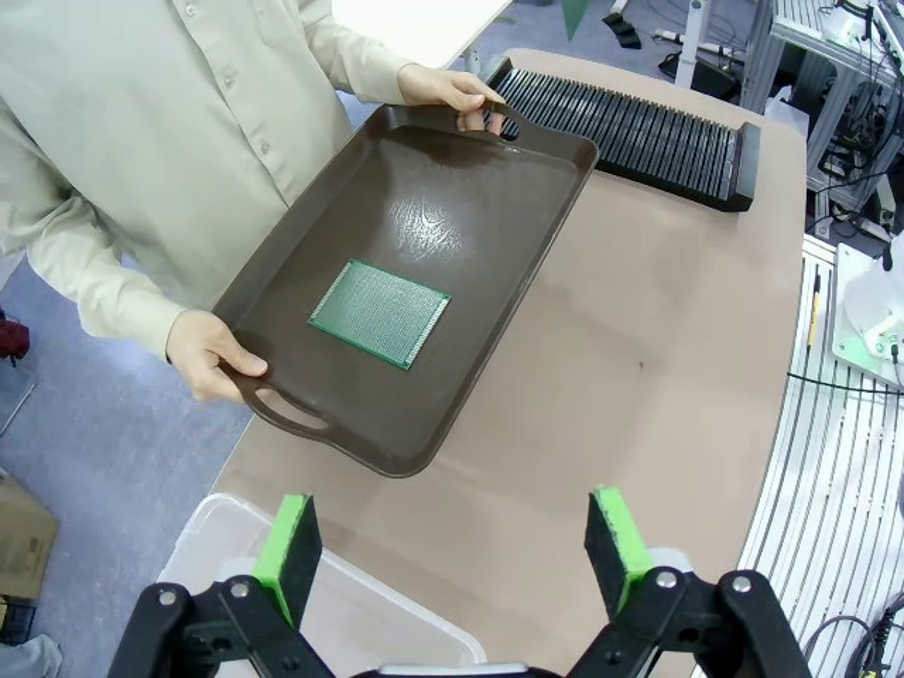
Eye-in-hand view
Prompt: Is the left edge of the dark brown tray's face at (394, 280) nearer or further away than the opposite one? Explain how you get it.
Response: Normal (right, down, forward): x=-0.21, y=-0.42, z=-0.88
Result: Further away

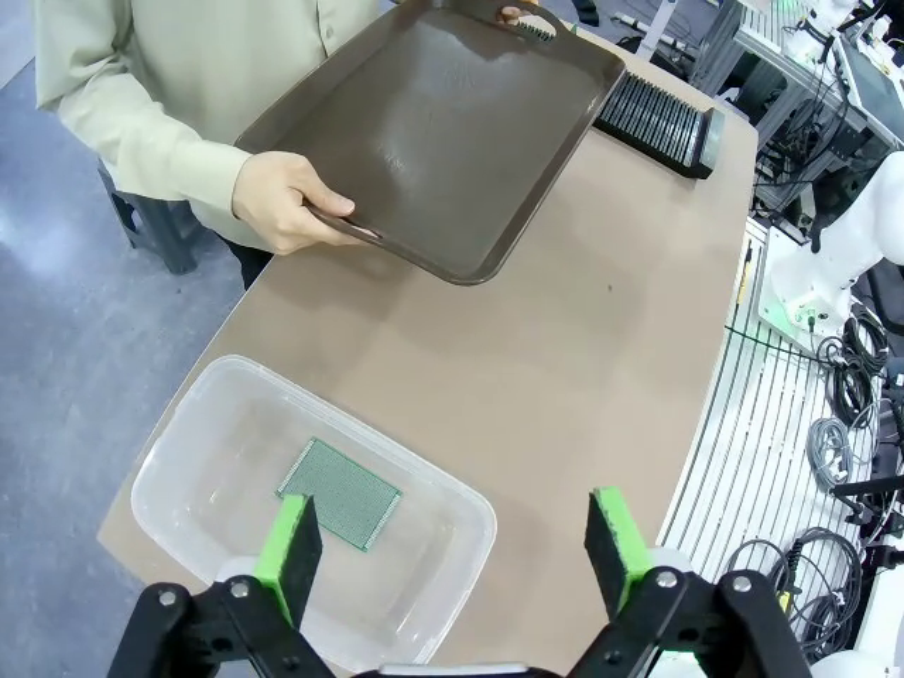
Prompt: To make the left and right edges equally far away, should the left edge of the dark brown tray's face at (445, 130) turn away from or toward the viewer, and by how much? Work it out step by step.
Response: Normal (right, down, forward): x=0.01, y=-0.31, z=-0.95
Result: 0°

